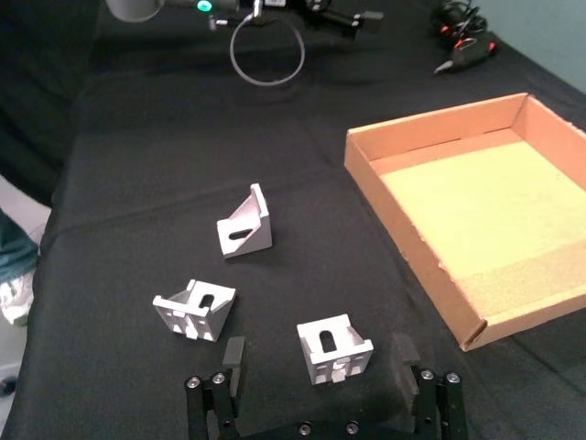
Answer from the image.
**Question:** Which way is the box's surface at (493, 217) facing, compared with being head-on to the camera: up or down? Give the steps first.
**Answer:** Normal (right, down, forward): [0.00, -0.65, -0.76]
Result: up

